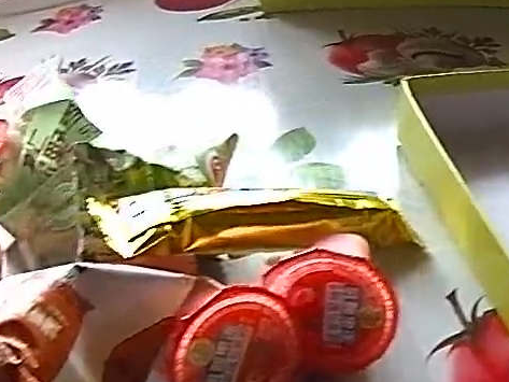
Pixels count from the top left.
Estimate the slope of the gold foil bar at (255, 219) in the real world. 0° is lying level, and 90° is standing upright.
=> 18 degrees
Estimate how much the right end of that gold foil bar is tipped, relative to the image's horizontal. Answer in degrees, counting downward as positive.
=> -3
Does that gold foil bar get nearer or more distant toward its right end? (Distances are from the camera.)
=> more distant
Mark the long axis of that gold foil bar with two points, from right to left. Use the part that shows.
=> (419, 212) and (93, 230)
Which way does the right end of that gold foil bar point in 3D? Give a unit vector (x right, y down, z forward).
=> (0.92, -0.01, 0.39)
